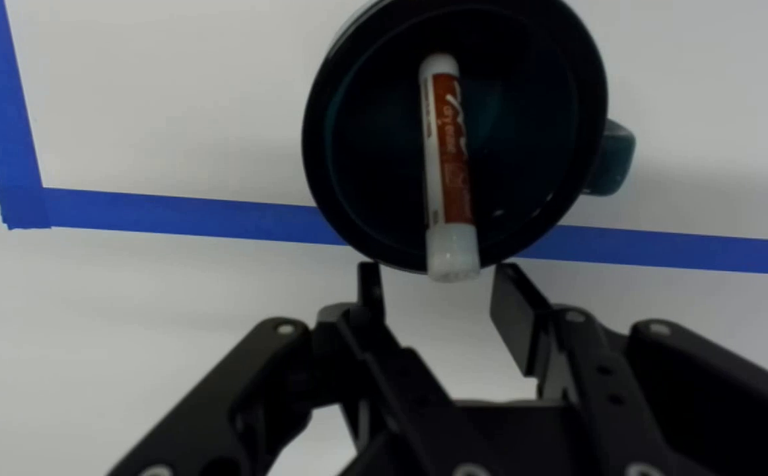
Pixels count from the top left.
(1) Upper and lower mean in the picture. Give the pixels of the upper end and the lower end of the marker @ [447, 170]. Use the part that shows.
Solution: [437, 53] and [457, 281]
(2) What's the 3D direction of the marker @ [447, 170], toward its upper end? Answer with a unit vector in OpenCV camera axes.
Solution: (-0.04, -0.94, 0.33)
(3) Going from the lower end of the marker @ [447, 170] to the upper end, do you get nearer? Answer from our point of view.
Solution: no
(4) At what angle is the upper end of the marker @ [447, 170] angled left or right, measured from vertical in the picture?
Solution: left by 5 deg
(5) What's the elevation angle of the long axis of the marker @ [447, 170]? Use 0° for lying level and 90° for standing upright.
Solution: 47 deg
